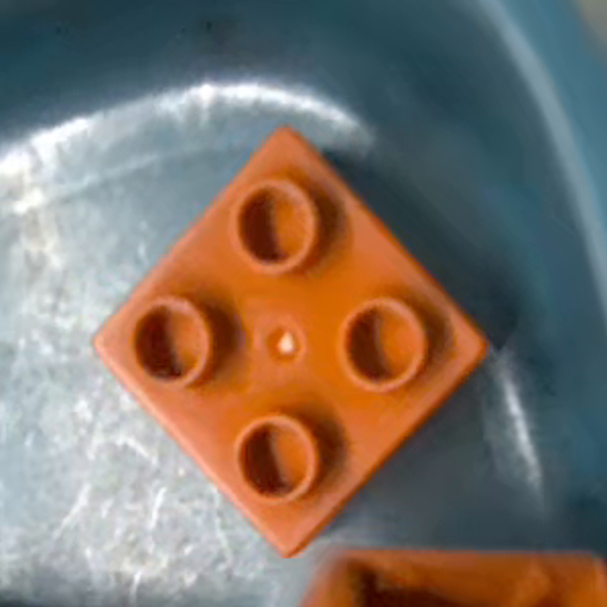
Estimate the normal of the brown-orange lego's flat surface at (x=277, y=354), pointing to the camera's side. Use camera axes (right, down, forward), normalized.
x=-0.20, y=-0.08, z=-0.98
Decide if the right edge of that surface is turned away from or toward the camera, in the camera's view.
toward the camera
